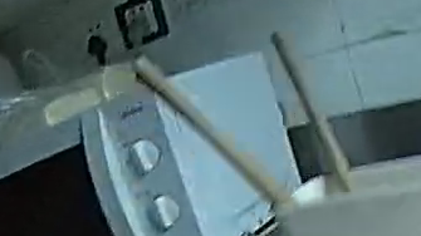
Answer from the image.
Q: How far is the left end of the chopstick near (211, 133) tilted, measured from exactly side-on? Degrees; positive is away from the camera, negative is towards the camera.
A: -1
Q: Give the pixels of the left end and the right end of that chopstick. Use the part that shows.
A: (134, 62) and (288, 207)
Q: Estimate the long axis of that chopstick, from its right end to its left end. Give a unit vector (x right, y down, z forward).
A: (-0.71, -0.71, 0.01)
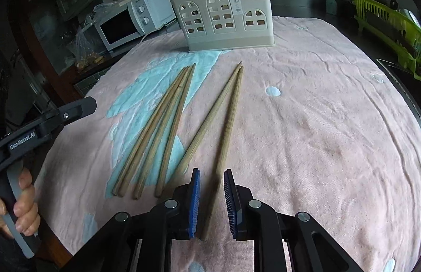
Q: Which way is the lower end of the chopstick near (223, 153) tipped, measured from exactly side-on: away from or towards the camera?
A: towards
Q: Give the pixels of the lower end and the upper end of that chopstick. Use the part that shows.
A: (202, 240) and (241, 65)
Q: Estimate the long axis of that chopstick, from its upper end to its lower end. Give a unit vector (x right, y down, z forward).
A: (-0.23, 0.82, -0.52)
